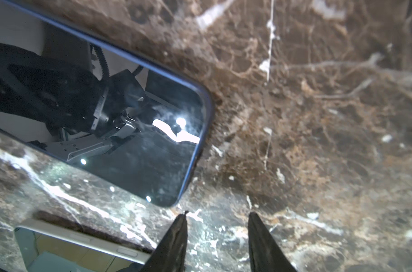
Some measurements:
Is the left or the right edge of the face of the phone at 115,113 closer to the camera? right
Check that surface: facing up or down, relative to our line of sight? down
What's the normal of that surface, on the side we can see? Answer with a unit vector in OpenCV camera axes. (-0.18, 0.38, -0.91)
